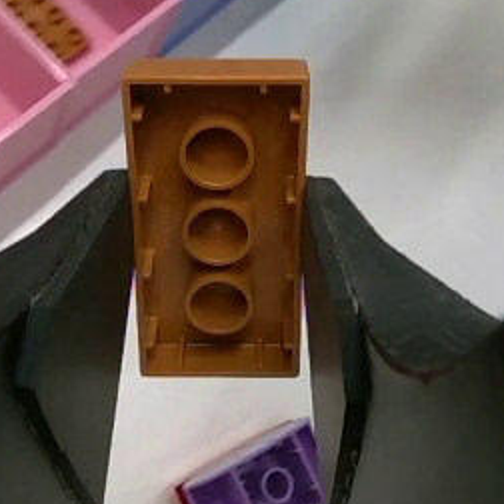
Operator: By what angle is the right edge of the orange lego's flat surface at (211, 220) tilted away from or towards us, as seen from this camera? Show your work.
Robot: Normal (right, down, forward): x=-0.01, y=0.51, z=-0.86
Result: towards by 3°
